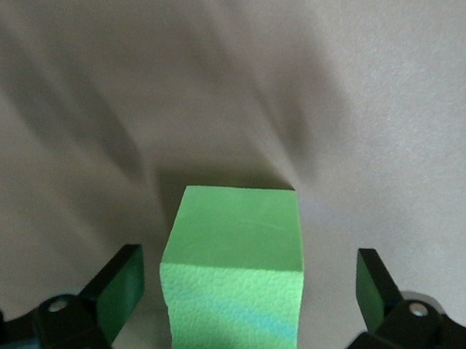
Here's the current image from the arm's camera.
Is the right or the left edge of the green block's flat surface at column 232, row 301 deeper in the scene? left
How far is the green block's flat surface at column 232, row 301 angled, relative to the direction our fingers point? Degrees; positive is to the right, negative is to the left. -2
